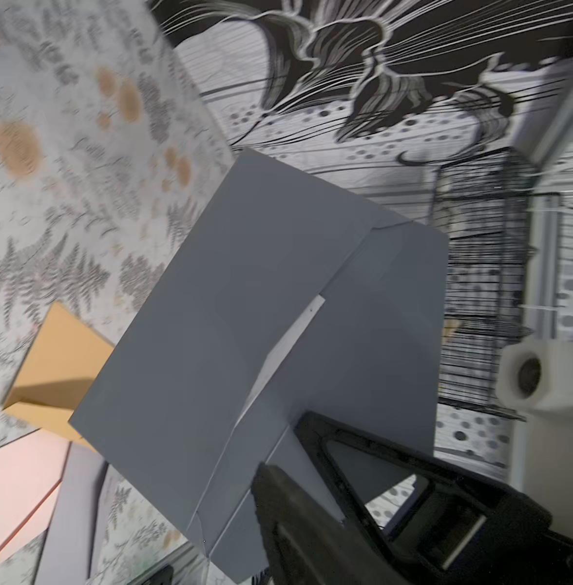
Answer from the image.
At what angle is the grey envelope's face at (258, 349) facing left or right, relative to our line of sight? right by 9°
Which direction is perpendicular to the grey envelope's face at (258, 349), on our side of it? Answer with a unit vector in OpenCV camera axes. x=0.22, y=-0.22, z=-0.95
